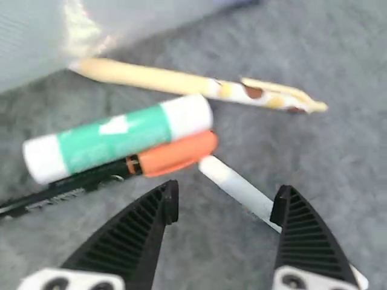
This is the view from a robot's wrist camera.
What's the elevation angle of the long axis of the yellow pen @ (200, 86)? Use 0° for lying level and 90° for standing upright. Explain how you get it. Ends: right (328, 104); left (69, 66)
Axis, left to right (right, down, forward): [0.96, 0.09, 0.25]
Up: [0.28, 0.00, -0.96]
Result: 2°.
